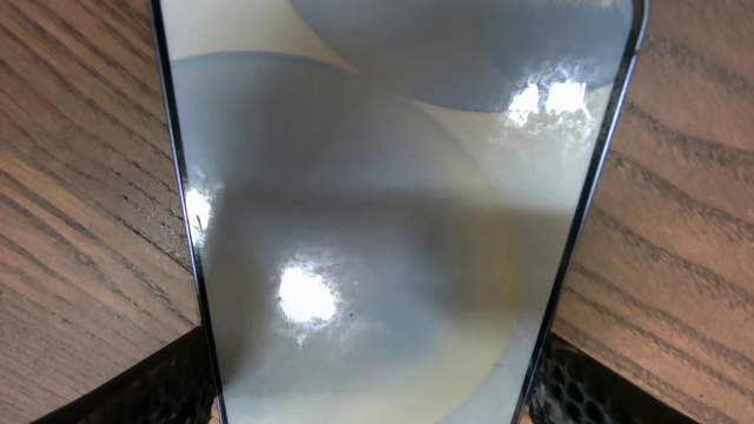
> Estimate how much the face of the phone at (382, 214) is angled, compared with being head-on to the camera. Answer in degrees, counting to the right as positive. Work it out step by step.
Normal (right, down, forward): (-0.02, 0.39, -0.92)
Result: 0
